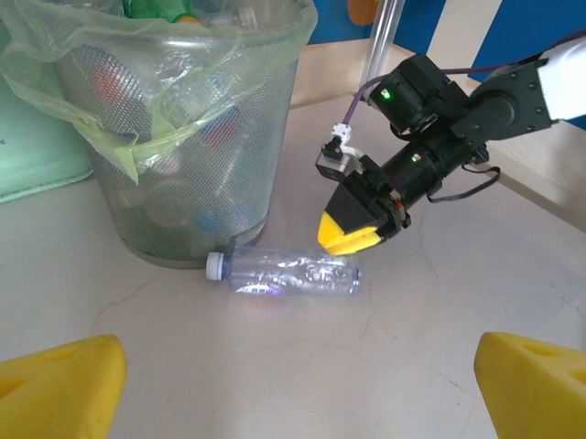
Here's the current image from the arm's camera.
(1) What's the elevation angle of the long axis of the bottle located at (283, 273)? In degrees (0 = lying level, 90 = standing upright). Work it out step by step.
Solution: Ends: right (360, 279); left (206, 267)
Axis, left to right (right, down, forward): [0.96, 0.11, 0.26]
Up: [0.13, -0.73, -0.67]
Result: 8 degrees
